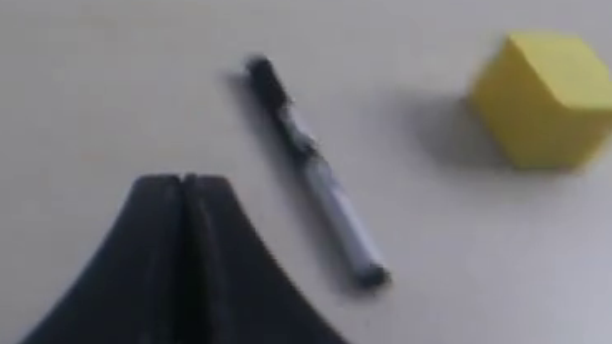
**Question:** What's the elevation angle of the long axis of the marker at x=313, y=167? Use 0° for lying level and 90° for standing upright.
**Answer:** 0 deg

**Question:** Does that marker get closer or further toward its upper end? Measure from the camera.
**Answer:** further

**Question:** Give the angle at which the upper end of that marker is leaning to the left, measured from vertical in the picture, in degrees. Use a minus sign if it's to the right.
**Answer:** 30

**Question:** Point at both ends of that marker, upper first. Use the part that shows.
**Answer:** x=251, y=59 and x=380, y=285

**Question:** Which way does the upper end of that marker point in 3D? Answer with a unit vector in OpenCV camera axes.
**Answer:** x=-0.44, y=-0.80, z=0.41

